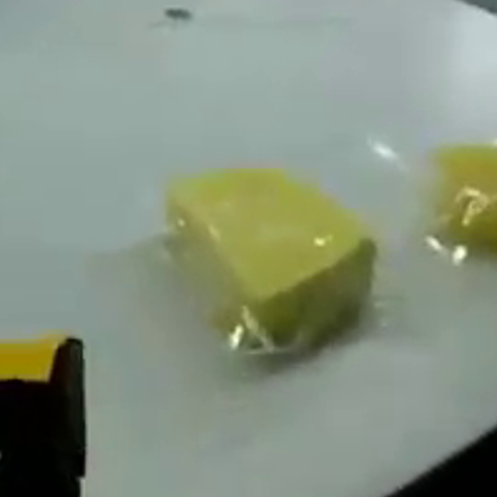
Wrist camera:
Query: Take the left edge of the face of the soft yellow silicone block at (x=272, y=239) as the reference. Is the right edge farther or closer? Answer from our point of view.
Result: Farther.
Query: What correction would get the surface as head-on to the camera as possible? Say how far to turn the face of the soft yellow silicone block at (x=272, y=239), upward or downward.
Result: Turn it 50° downward.
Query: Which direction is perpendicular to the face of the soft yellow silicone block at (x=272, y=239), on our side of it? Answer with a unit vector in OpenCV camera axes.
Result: (0.08, -0.75, -0.66)
